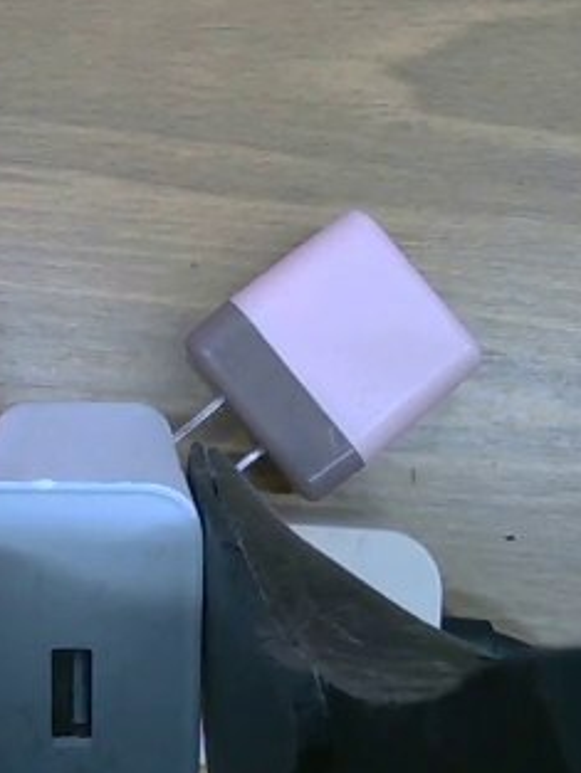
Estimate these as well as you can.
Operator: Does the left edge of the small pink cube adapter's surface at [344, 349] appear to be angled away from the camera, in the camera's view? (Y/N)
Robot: N
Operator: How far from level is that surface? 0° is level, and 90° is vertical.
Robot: 2°
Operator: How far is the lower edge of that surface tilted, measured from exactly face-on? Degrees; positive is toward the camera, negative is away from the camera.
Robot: 6
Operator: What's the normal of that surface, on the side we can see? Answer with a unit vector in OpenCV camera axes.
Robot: x=0.15, y=-0.06, z=-0.99
